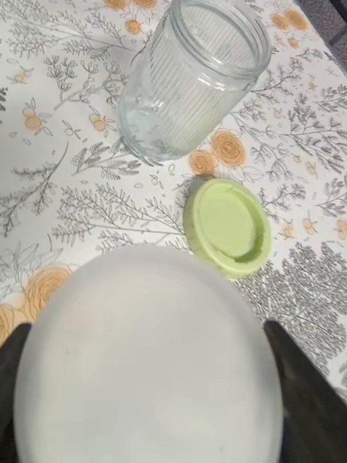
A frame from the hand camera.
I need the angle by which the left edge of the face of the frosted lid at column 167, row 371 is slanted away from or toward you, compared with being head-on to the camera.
toward me by 7°

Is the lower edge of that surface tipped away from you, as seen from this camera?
no

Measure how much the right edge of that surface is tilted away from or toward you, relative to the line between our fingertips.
away from me by 4°

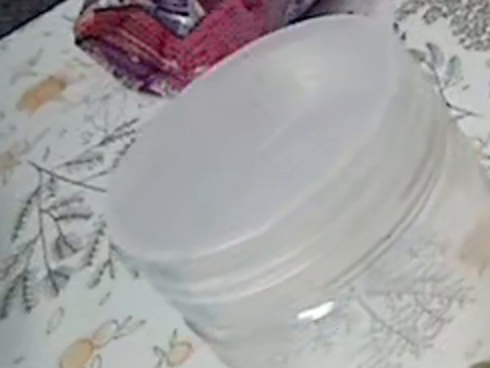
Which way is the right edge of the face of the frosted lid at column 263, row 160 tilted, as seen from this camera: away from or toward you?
toward me

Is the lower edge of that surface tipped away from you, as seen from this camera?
no

